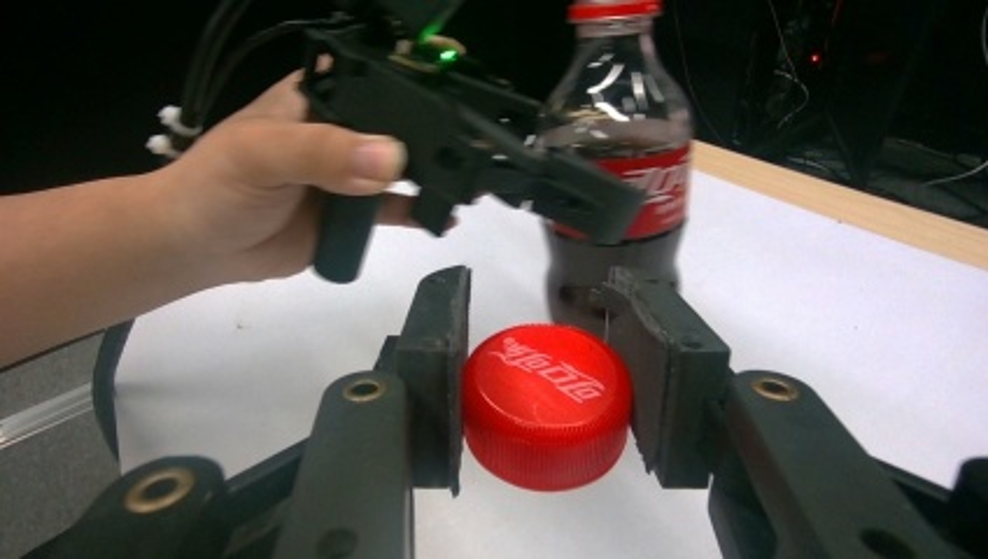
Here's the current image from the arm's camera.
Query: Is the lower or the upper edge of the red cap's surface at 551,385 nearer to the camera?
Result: lower
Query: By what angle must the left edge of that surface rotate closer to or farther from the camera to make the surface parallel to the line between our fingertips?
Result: turn it 2° farther from the camera
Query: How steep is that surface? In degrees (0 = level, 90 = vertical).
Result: 8°
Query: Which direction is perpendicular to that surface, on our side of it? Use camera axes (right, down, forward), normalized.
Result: [0.04, -0.80, -0.60]
